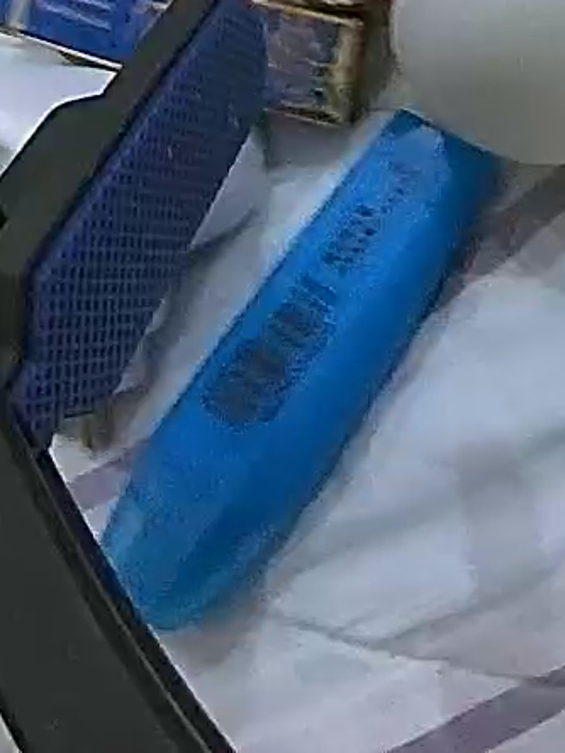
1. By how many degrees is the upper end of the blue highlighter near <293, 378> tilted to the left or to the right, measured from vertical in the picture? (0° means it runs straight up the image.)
right by 34°
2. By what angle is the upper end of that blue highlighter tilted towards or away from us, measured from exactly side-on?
towards by 5°
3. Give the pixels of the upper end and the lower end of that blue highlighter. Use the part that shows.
<455, 132> and <132, 614>
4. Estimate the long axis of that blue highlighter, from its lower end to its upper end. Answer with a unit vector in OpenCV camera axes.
x=0.55, y=-0.83, z=-0.08
